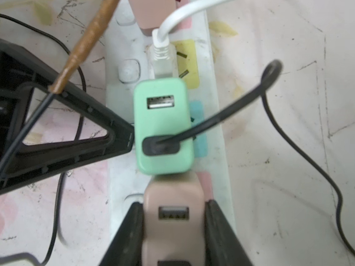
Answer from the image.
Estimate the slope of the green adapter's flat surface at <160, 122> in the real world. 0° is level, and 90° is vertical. 1°
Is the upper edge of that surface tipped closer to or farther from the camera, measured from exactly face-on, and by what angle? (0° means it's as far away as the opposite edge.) 6° farther
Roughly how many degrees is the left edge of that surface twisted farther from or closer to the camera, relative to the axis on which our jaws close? 3° farther
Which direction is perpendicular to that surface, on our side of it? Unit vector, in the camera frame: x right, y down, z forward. [-0.03, -0.06, -1.00]
